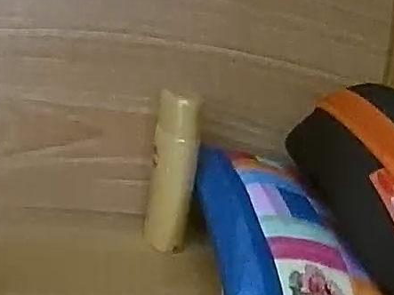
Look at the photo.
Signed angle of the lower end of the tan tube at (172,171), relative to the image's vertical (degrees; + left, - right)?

7

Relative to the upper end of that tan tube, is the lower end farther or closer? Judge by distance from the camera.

Farther.

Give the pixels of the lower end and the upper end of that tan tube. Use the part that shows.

(162,251) and (180,91)

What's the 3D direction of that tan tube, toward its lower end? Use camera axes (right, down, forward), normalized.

(-0.15, 0.94, 0.31)

